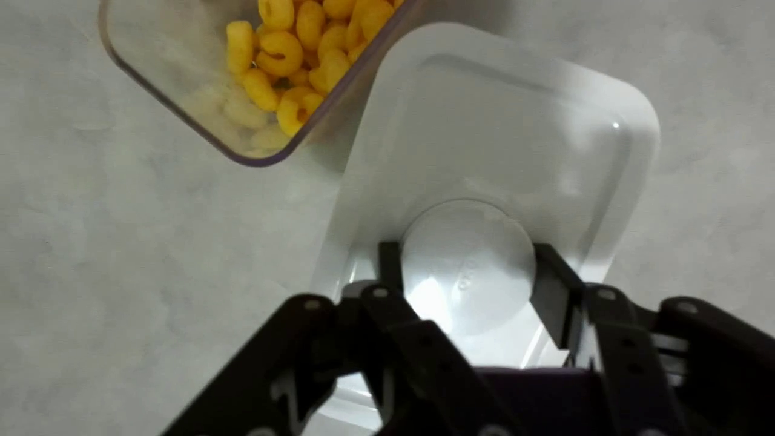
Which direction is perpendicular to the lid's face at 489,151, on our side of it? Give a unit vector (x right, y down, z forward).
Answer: (0.01, 0.31, -0.95)
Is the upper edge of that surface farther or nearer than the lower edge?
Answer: Nearer
